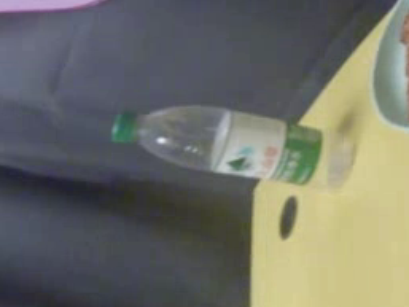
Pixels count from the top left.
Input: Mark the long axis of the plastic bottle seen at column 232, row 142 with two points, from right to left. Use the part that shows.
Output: column 350, row 168 and column 114, row 124
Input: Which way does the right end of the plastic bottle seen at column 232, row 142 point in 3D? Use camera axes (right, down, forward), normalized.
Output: (0.97, 0.23, 0.02)
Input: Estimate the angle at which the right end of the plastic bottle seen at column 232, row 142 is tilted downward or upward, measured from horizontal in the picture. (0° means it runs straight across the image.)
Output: 10° down
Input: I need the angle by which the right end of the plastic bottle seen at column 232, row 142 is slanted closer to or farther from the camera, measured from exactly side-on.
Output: 4° farther
